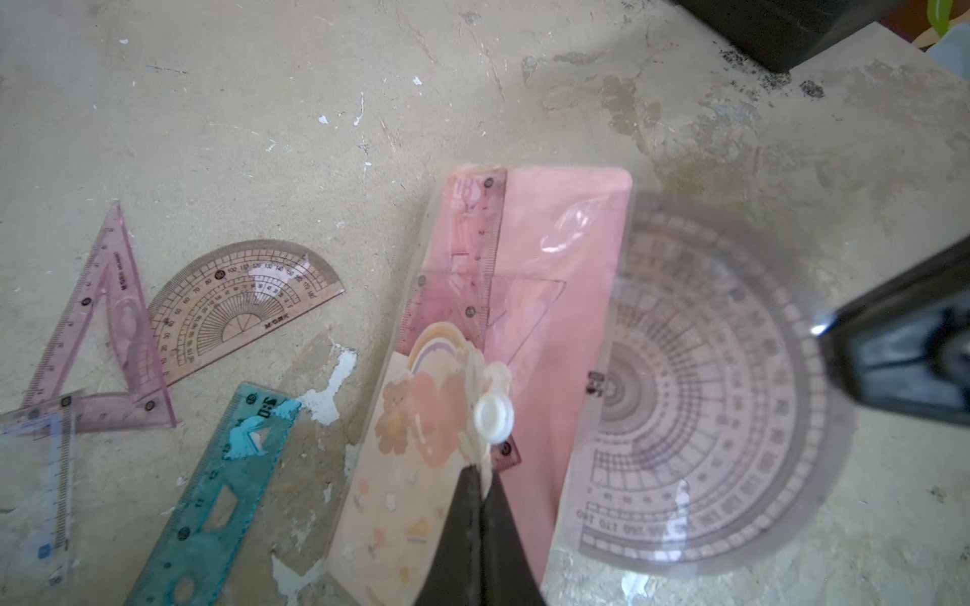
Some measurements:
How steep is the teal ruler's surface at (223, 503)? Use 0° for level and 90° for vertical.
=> 1 deg
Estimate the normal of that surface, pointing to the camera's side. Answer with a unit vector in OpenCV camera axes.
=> (0.07, -0.39, -0.92)
